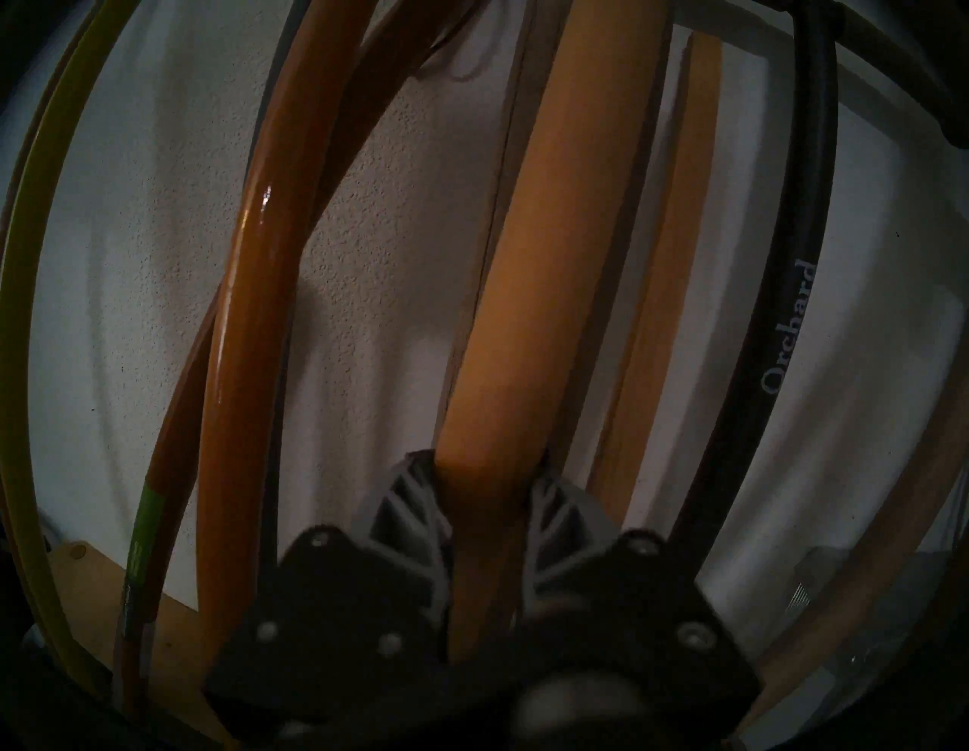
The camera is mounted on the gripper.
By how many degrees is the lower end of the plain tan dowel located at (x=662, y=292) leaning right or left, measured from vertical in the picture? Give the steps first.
Ends: lower (x=598, y=517); upper (x=704, y=33)
Result: 12° left

